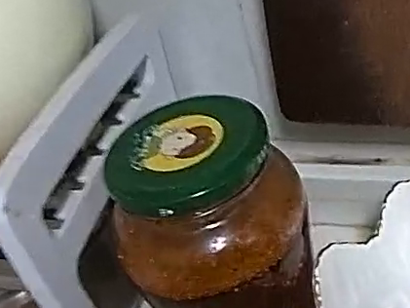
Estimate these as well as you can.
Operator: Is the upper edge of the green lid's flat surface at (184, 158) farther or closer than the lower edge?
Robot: Farther
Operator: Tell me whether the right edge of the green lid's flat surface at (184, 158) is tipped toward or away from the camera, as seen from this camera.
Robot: Toward
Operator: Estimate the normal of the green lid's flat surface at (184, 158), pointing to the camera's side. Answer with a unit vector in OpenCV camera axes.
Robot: (-0.26, -0.78, -0.57)
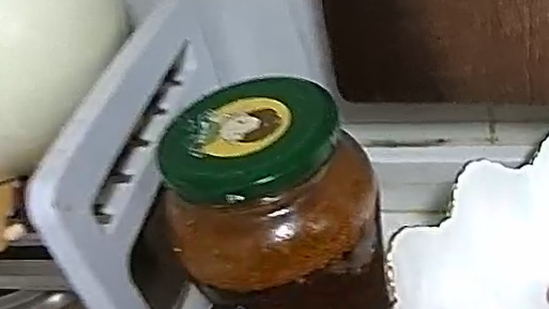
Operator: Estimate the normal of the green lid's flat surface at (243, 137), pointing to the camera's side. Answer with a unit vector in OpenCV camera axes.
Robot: (-0.25, -0.77, -0.59)
